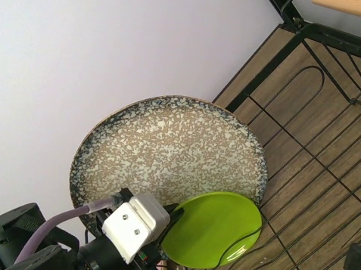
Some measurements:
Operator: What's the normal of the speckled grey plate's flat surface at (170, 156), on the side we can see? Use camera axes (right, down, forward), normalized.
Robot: (0.12, 0.43, -0.90)
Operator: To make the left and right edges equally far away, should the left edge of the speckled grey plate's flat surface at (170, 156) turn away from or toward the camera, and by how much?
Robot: Turn it away from the camera by 6°.
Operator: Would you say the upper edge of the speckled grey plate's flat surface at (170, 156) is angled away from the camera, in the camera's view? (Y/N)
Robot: N
